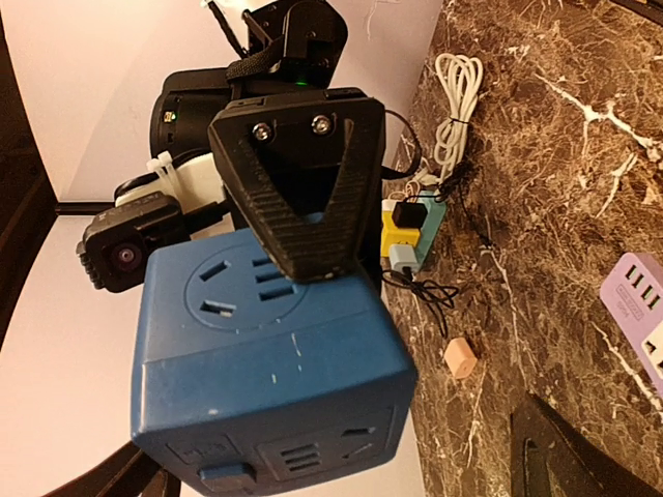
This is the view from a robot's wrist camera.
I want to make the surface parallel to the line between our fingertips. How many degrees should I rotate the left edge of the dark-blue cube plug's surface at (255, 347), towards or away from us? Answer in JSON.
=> {"turn": "none", "degrees": 0}
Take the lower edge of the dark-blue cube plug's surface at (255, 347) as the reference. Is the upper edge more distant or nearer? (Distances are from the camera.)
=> More distant.
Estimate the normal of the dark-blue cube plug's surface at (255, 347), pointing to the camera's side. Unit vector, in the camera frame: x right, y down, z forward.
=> [-0.01, -0.76, -0.65]
